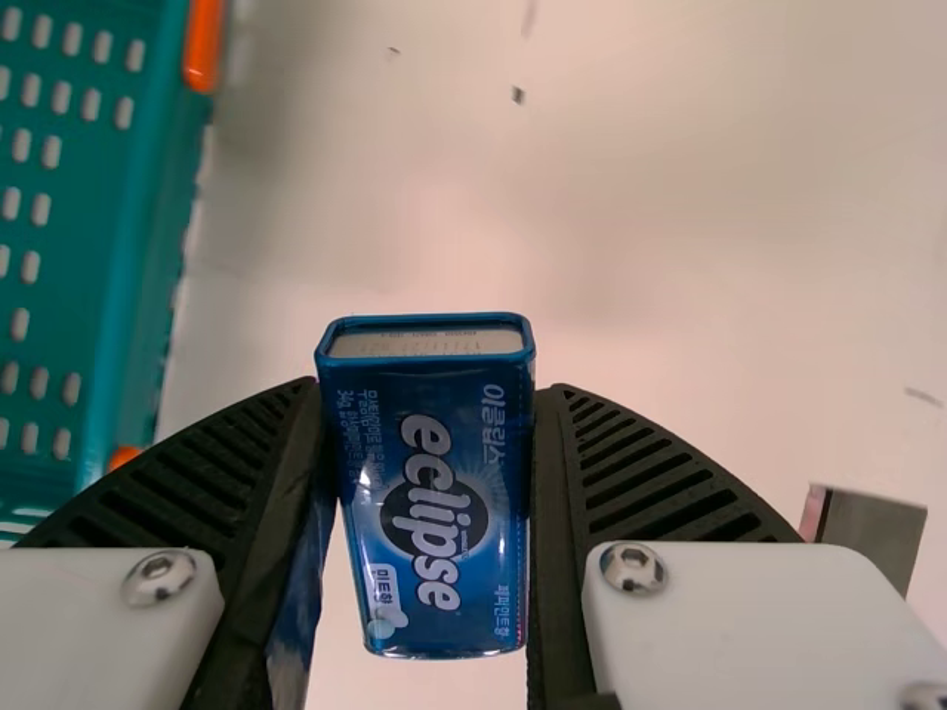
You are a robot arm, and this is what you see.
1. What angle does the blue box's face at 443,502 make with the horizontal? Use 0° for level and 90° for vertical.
19°
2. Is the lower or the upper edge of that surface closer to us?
the upper edge
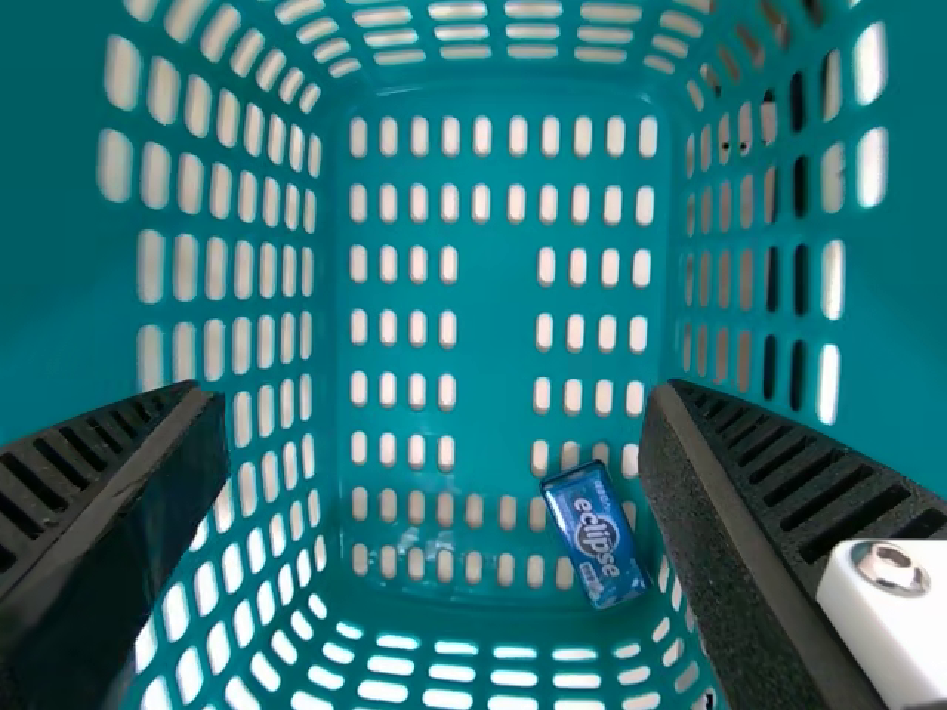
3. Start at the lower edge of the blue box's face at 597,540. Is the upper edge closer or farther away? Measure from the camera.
closer
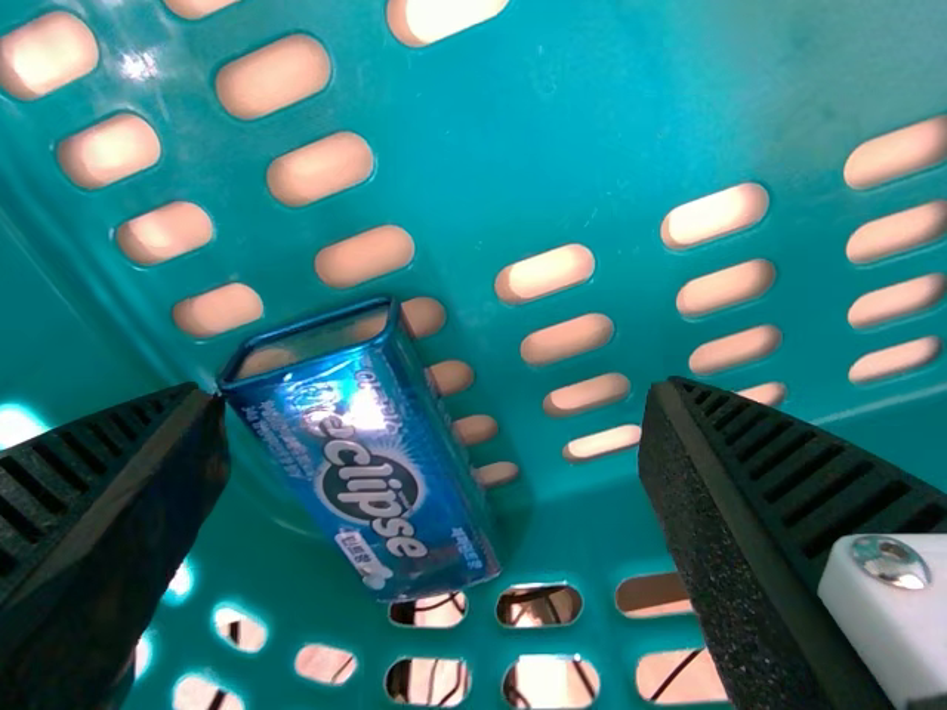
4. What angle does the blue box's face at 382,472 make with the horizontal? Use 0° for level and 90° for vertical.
1°
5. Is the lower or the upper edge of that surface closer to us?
the upper edge
